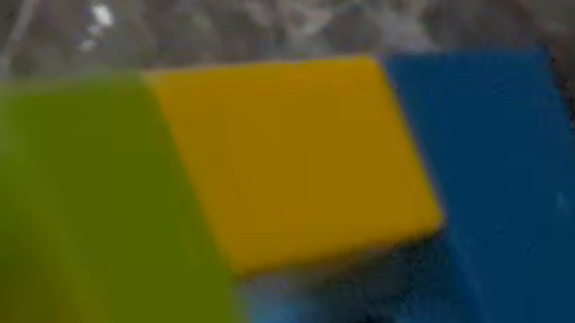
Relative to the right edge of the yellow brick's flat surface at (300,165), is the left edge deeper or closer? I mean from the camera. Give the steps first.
Normal (right, down, forward): [0.53, -0.33, -0.78]
Result: Closer
